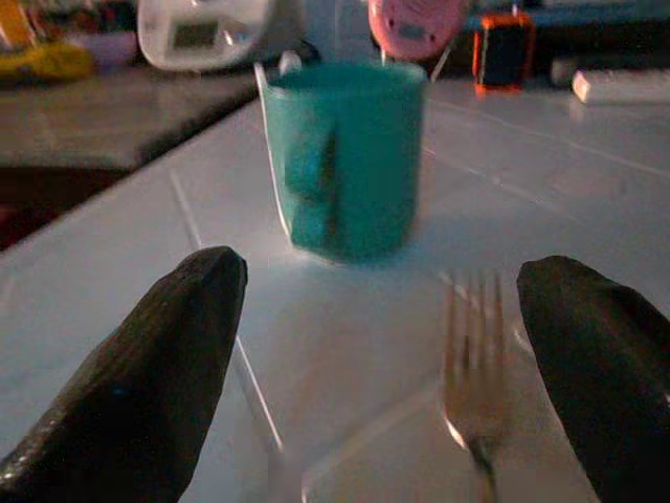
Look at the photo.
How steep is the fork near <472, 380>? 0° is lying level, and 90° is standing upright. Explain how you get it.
Ends: upper <461, 275>; lower <486, 502>
Axis, lower to upper (right, down, forward): x=0.18, y=-0.53, z=0.83
Up: x=-0.07, y=-0.84, z=-0.54
Result: 1 degree
